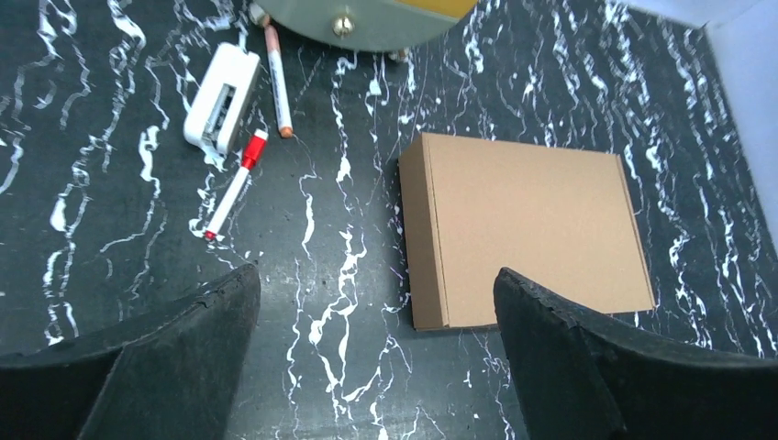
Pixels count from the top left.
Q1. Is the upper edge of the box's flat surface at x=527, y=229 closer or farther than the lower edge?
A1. Farther

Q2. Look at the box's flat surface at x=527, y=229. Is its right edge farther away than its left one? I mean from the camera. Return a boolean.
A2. True

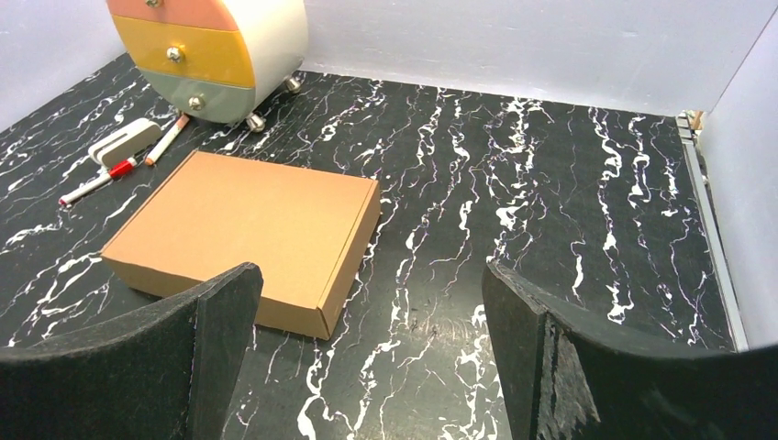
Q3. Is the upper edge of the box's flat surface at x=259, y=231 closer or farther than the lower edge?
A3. Farther

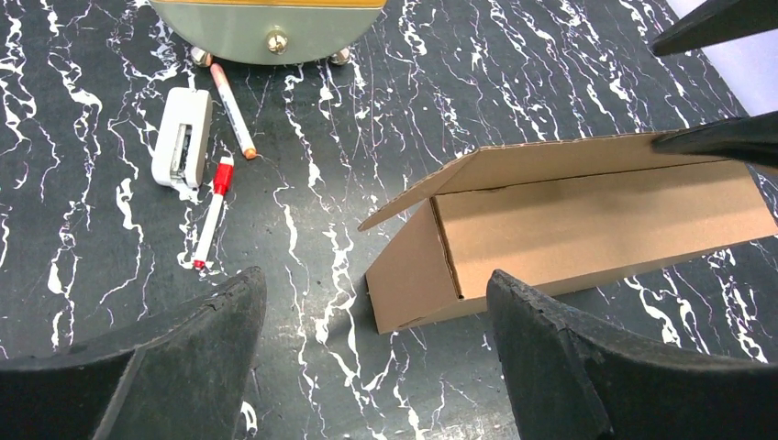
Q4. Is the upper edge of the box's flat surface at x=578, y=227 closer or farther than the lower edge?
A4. Farther

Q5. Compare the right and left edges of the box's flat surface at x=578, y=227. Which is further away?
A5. Right

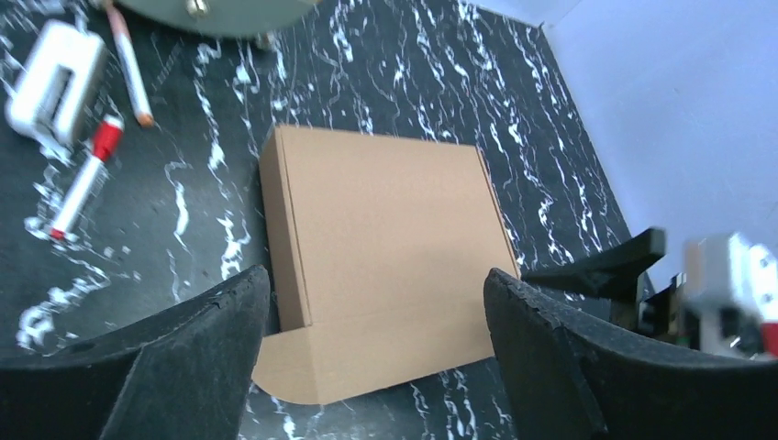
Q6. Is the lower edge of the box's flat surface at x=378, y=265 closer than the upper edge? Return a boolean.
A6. True

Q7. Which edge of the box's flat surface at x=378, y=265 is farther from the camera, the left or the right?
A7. Right

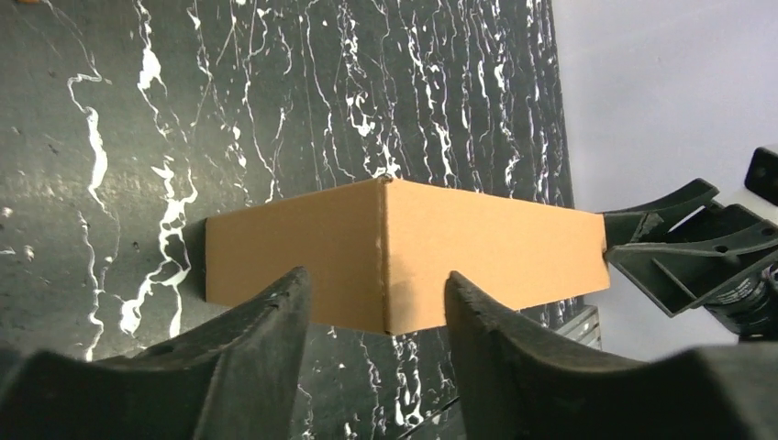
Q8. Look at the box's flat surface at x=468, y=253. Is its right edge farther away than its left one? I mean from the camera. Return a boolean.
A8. True

